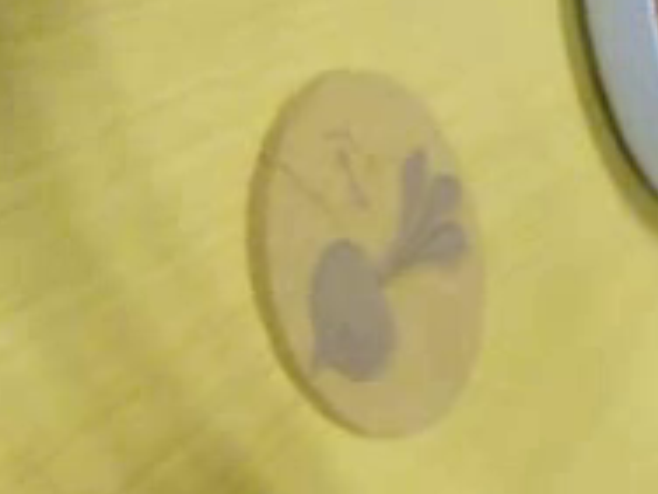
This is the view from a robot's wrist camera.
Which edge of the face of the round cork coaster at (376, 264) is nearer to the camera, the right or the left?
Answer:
left
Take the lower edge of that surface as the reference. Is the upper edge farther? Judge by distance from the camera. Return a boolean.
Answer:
true
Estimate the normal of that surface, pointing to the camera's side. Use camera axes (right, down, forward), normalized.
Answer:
[0.81, -0.13, -0.57]
